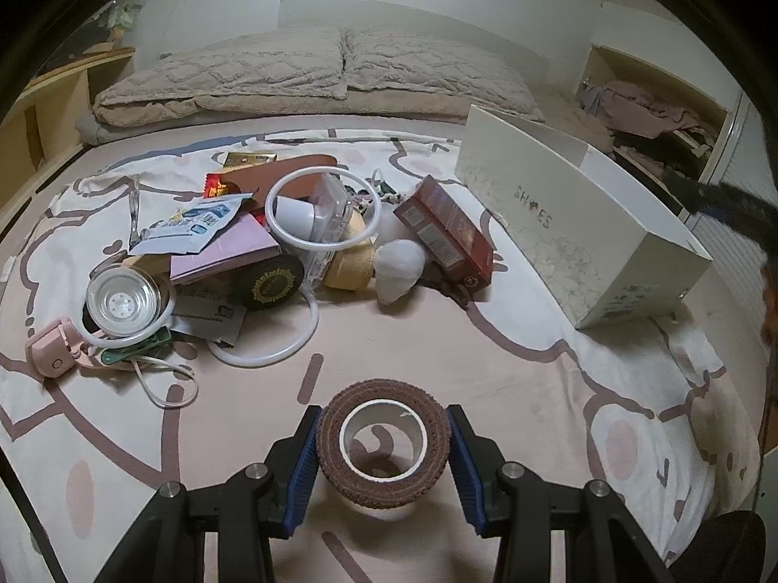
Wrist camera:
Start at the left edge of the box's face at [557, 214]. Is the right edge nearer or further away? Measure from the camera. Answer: nearer
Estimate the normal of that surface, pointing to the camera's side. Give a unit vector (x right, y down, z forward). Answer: (-0.96, 0.09, -0.26)
